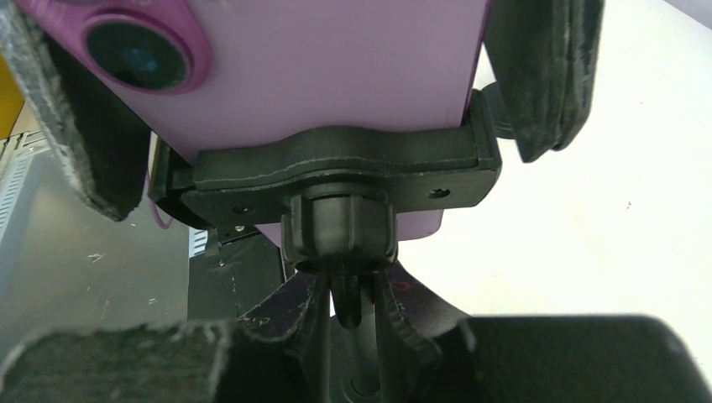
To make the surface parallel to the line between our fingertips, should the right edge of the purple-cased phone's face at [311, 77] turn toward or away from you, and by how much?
Turn it 4° toward me

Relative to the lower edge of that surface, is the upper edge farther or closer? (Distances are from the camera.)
Closer

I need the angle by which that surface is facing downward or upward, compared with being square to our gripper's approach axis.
9° down

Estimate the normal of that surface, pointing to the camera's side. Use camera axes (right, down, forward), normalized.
x=0.08, y=0.85, z=-0.52

